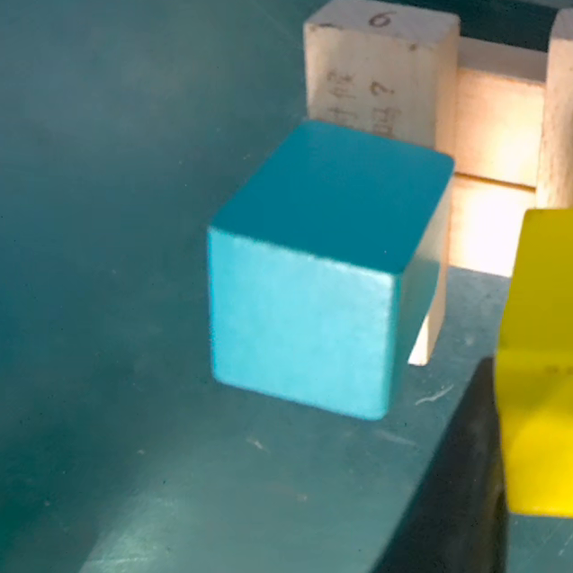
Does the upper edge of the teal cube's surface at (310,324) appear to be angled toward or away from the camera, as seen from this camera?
Toward the camera
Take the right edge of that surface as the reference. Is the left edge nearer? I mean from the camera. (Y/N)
N
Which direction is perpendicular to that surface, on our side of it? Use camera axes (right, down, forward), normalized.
(-0.45, 0.59, -0.67)
